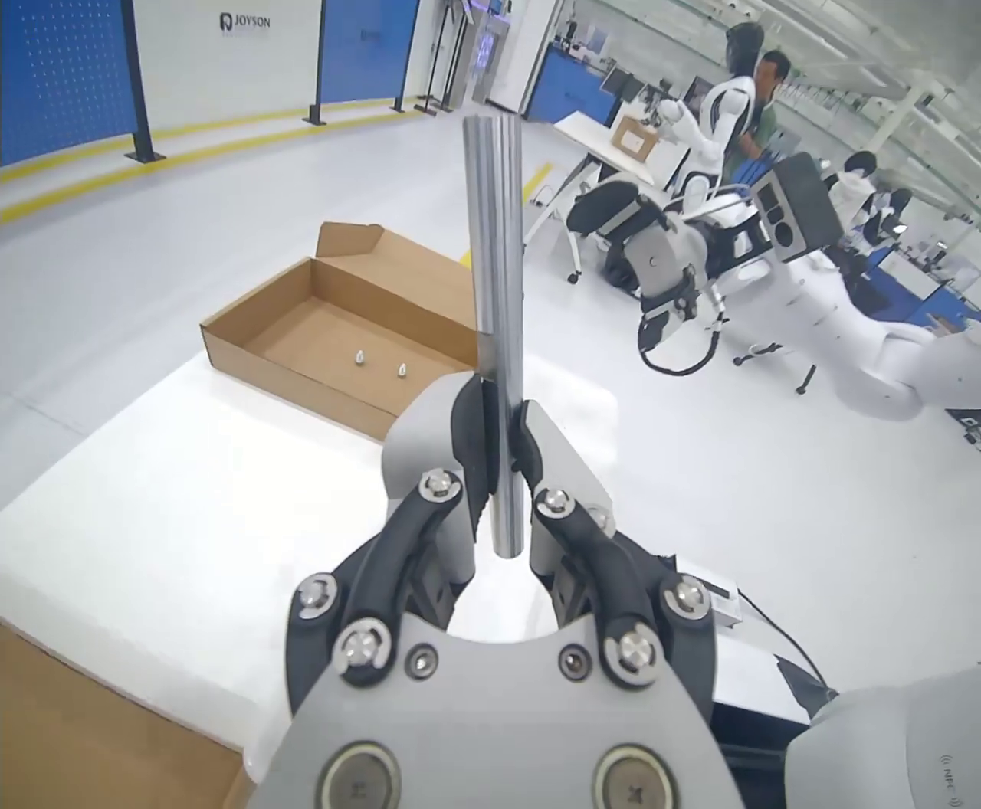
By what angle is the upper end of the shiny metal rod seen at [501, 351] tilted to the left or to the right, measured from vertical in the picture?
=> 2° left
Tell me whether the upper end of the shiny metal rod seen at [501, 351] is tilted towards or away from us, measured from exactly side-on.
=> towards
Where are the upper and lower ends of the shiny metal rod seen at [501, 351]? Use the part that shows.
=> [491, 114] and [510, 558]
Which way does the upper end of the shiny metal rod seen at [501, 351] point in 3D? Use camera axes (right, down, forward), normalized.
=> [-0.05, -0.92, -0.40]
